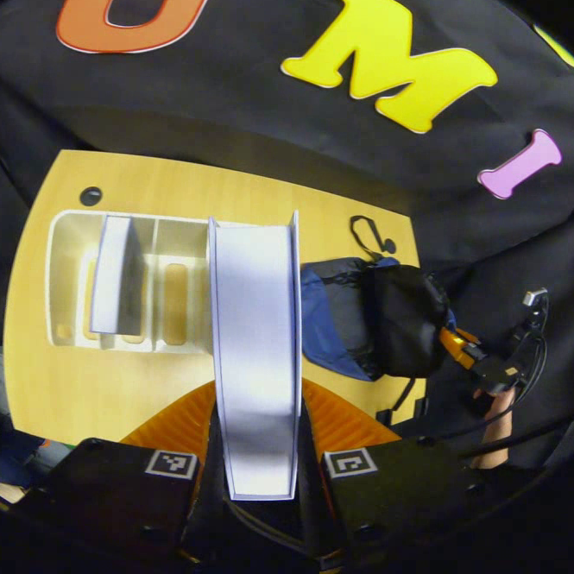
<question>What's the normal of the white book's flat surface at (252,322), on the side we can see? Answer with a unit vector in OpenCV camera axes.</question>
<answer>x=0.18, y=-0.07, z=-0.98</answer>
